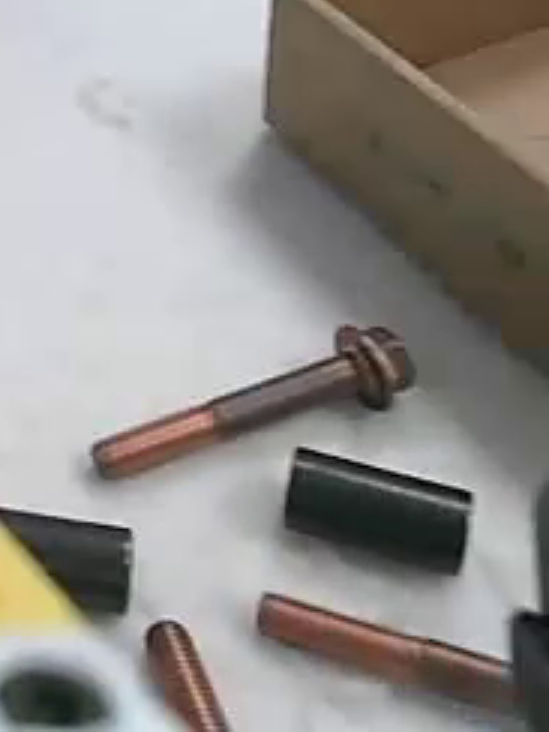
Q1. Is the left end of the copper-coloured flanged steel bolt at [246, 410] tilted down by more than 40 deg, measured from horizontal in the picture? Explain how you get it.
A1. Ends: left [94, 463]; right [407, 352]
Result: nope

